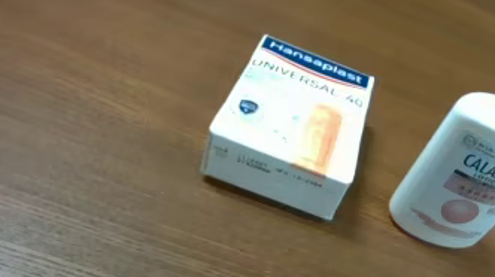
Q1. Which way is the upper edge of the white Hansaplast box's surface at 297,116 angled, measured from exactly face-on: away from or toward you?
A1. away

